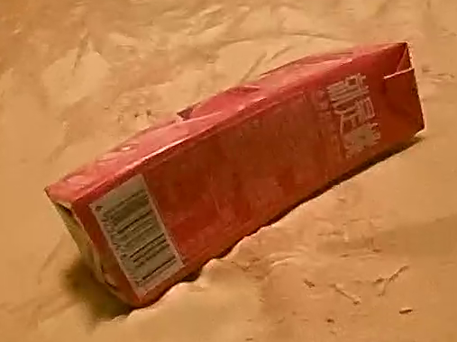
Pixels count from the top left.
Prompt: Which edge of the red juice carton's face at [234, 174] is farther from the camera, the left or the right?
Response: the right edge

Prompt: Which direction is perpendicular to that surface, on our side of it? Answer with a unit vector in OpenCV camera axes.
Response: (0.46, 0.08, -0.88)

